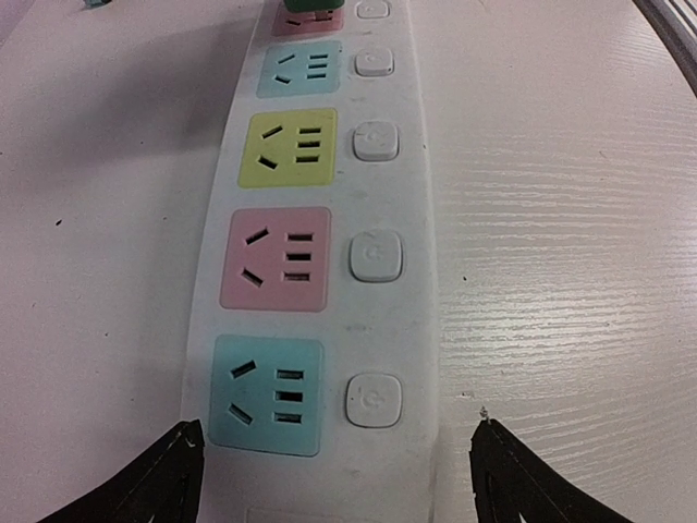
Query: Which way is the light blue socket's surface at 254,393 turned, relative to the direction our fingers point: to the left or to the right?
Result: Left
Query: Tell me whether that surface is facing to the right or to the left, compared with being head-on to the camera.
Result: Left
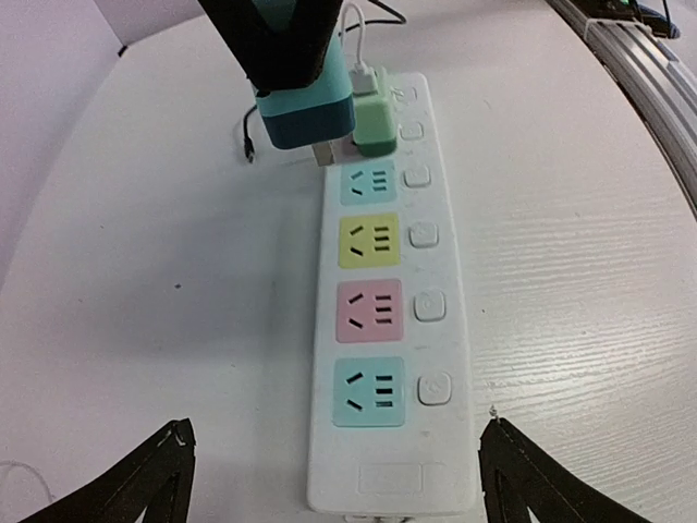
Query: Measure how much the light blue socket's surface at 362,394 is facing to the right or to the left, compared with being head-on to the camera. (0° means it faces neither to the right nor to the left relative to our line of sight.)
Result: Left by 9°
